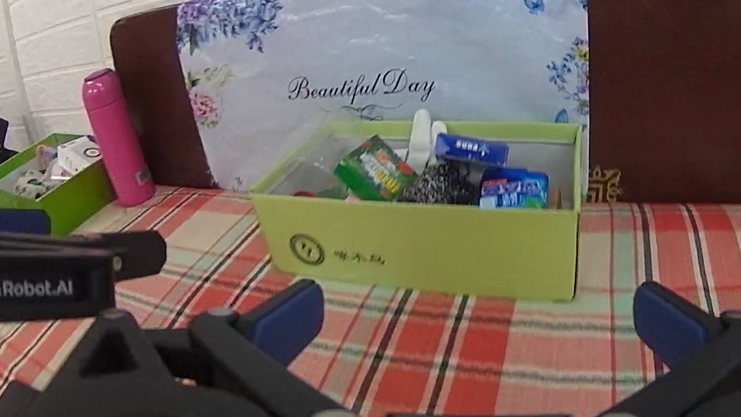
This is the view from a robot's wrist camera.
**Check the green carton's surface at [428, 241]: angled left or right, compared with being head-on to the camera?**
Left.

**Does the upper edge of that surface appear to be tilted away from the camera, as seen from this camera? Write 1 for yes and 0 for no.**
0

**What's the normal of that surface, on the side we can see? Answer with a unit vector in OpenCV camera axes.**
x=-0.36, y=0.56, z=-0.75

